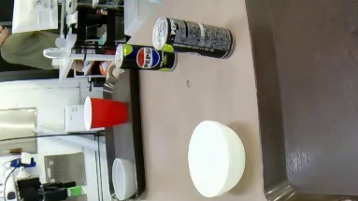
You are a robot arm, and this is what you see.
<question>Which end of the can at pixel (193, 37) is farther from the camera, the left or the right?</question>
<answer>Right</answer>
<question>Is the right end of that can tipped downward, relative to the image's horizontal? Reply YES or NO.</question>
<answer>YES</answer>
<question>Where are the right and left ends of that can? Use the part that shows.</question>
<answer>(233, 46) and (153, 30)</answer>
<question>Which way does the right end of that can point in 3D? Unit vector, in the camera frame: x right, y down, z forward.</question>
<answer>[0.89, 0.09, 0.45]</answer>
